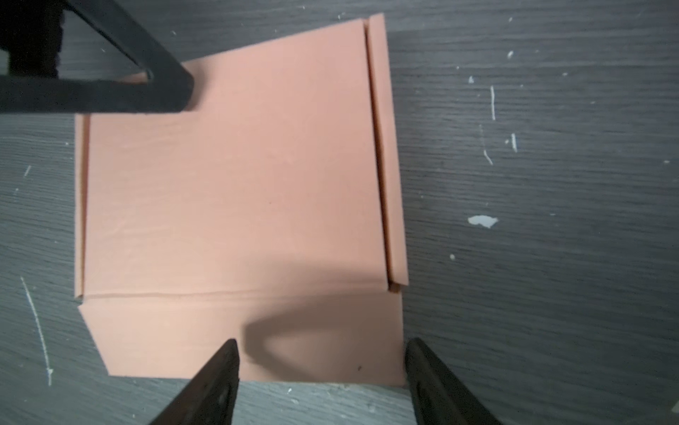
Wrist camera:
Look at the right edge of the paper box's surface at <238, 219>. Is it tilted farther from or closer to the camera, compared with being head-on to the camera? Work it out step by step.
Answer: Normal (right, down, forward): [-0.13, -0.01, -0.99]
Result: closer
